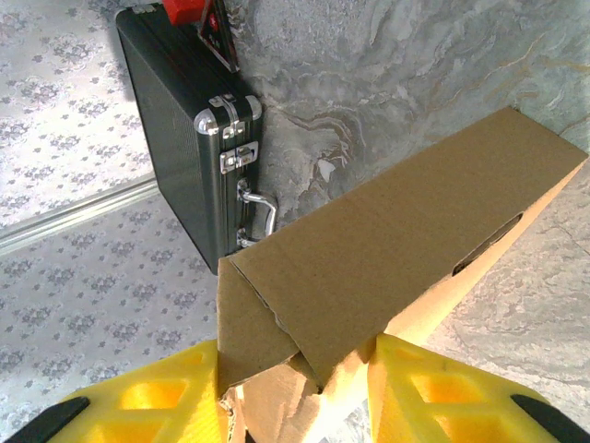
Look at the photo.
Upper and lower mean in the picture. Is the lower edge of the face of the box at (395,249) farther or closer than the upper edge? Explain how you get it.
Normal (right, down, forward): x=0.07, y=-0.63, z=-0.77
Result: Closer
